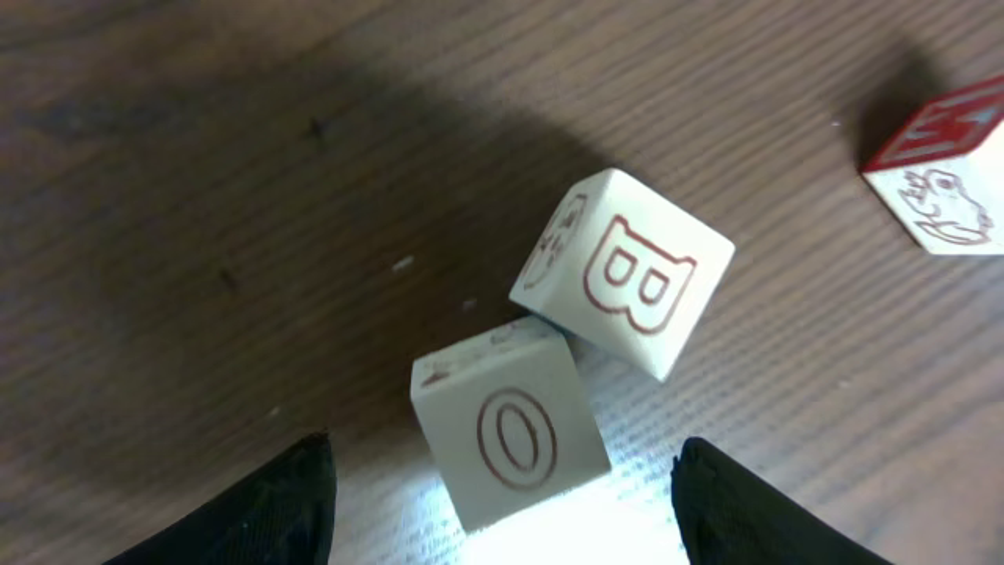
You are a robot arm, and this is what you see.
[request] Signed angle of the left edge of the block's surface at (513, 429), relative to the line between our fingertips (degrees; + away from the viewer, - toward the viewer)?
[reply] -7
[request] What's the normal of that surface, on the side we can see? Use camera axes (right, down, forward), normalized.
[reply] (0.12, 0.04, -0.99)
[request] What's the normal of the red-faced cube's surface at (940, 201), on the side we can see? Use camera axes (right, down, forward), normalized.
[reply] (-0.71, 0.70, -0.04)
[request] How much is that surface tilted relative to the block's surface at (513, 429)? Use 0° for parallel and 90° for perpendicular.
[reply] 89°
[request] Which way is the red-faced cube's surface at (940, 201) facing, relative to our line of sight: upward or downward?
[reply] Down
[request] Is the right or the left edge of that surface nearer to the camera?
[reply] Right
